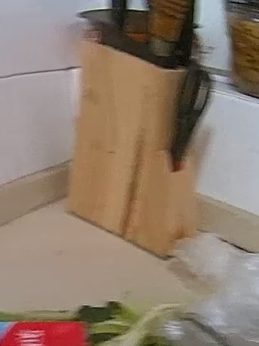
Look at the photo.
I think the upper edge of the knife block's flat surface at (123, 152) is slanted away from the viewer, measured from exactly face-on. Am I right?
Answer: No.
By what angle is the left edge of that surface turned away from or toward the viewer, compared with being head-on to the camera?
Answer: 38° away.
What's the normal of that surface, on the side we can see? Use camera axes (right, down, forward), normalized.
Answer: [-0.60, 0.20, -0.78]
